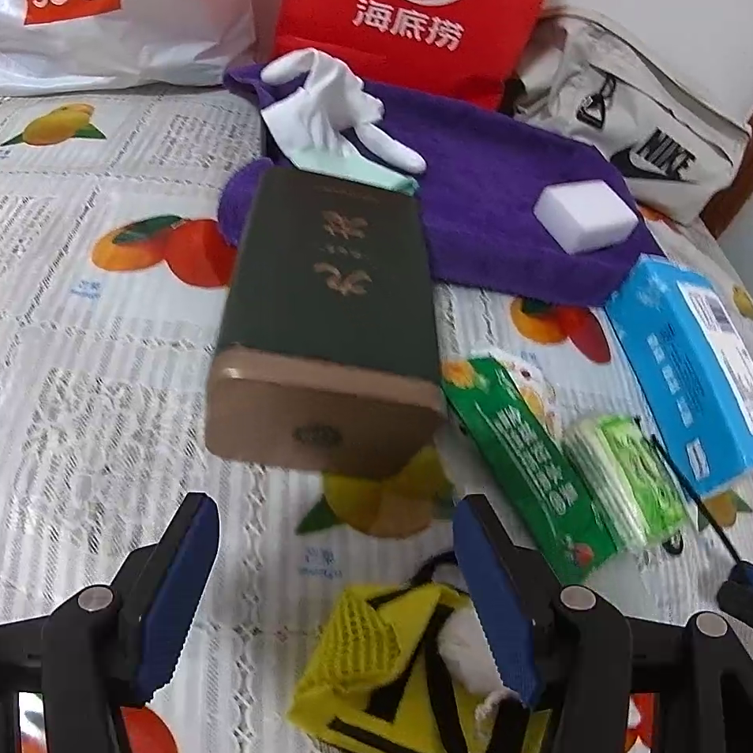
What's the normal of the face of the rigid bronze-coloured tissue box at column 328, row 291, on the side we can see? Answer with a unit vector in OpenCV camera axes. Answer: [0.29, -0.53, -0.79]
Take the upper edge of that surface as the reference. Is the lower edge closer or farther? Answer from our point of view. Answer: closer
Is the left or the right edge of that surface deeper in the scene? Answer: right
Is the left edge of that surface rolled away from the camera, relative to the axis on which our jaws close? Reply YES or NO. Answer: NO
